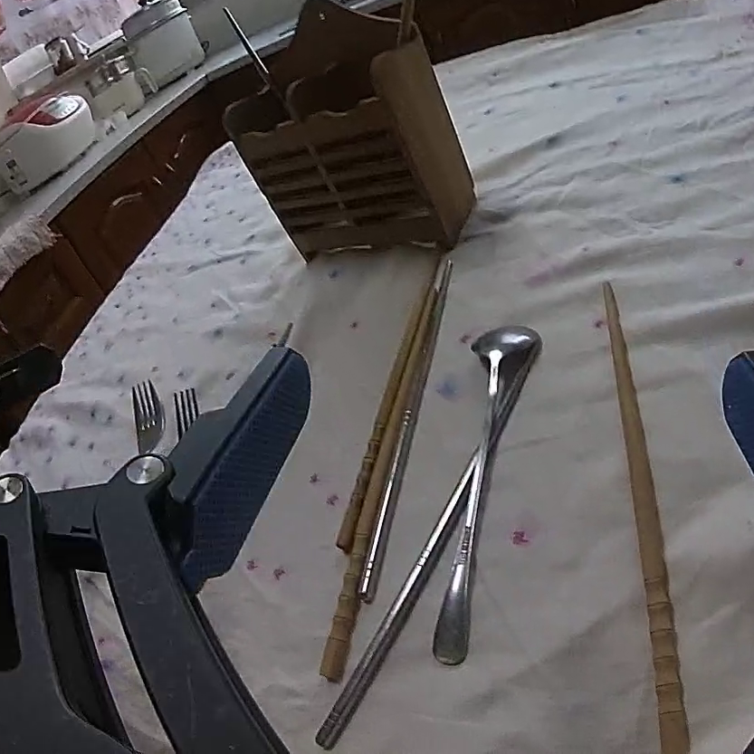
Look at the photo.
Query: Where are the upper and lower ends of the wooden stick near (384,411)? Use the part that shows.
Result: (431,269) and (341,551)
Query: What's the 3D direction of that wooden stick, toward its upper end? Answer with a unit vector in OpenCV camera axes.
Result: (0.28, -0.78, 0.55)
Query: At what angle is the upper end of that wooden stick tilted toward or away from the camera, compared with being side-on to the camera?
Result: 33° away
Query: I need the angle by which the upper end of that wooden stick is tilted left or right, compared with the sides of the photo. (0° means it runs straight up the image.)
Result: 18° right
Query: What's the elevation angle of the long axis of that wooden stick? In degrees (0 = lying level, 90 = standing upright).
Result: 0°
